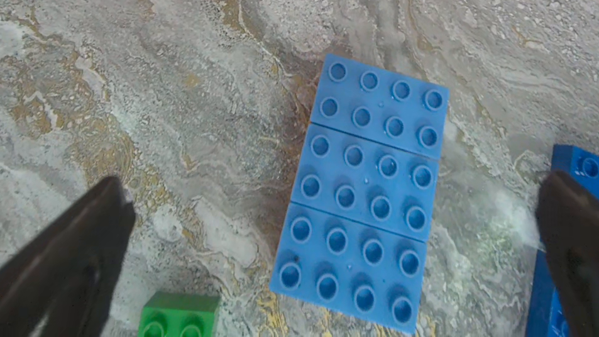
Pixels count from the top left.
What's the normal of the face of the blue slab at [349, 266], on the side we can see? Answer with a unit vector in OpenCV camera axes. (0.01, 0.02, -1.00)
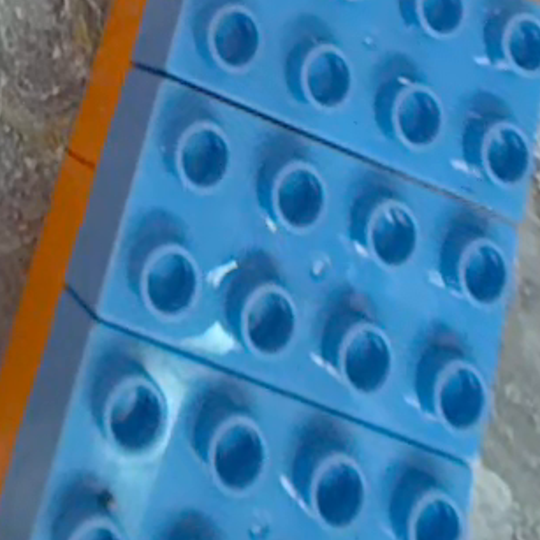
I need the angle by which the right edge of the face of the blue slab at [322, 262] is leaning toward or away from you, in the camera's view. 26 deg away
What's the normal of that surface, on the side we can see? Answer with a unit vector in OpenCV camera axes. (0.39, 0.18, -0.90)
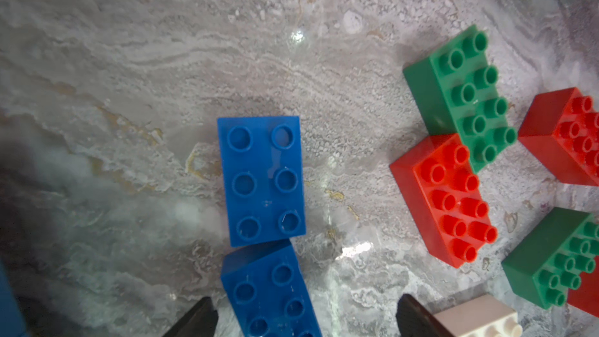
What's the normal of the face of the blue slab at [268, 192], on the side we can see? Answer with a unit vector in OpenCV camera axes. (0.22, 0.06, -0.97)
